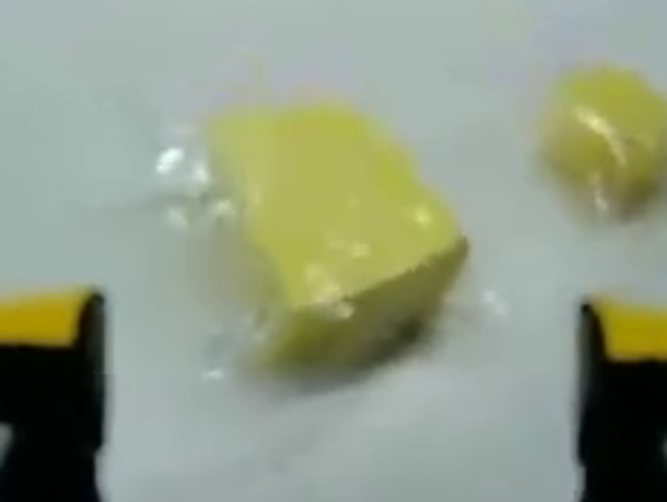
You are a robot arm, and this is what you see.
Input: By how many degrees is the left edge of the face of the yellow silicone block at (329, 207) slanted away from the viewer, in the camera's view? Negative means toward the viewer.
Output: -14
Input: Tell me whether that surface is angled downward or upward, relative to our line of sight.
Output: up
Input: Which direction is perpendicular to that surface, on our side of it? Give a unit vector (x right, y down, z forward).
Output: [0.19, -0.60, -0.78]
